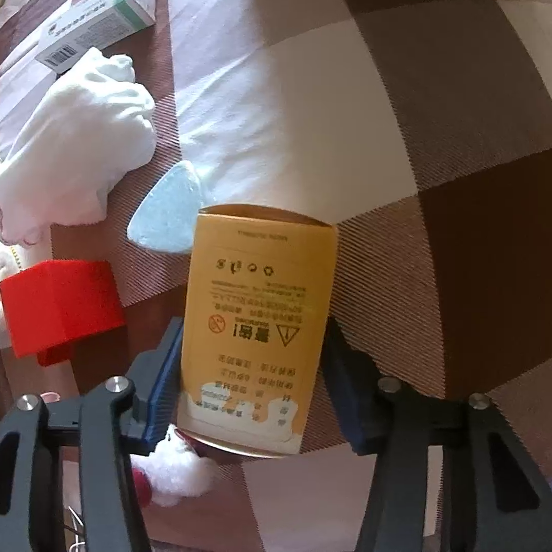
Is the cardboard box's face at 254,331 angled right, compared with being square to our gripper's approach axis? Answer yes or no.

no

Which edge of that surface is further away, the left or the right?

left

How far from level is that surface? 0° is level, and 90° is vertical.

5°

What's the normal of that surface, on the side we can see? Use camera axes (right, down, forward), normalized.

(-0.13, -0.01, -0.99)

